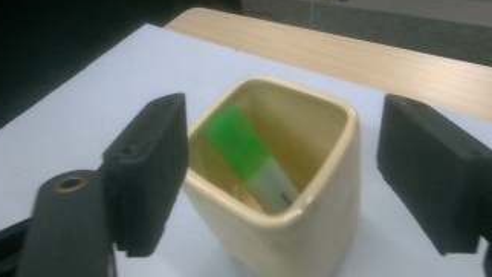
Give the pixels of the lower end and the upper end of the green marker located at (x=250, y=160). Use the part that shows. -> (x=286, y=208) and (x=215, y=114)
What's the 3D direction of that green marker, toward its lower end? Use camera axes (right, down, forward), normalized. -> [0.58, 0.77, 0.26]
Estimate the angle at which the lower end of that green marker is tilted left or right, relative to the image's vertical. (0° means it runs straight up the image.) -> 37 deg right
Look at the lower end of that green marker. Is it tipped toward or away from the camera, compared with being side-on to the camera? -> away
